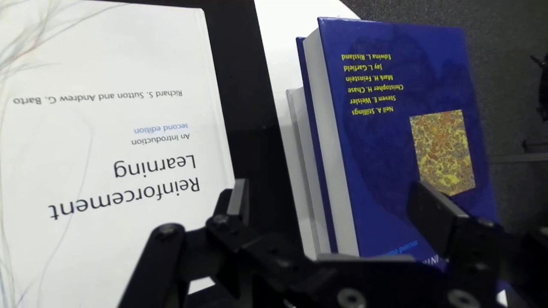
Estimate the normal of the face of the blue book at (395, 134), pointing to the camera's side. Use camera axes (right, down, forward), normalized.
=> [0.45, -0.09, -0.89]
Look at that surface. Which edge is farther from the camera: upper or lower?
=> the upper edge
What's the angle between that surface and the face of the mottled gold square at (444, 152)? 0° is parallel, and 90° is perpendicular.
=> 1 degree
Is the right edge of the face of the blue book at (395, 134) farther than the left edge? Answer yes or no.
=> yes
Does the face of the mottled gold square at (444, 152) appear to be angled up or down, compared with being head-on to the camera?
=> up
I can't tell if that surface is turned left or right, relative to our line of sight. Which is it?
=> right
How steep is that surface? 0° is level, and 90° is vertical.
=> 1 degree
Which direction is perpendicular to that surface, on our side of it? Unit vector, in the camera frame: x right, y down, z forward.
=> [0.46, -0.09, -0.88]
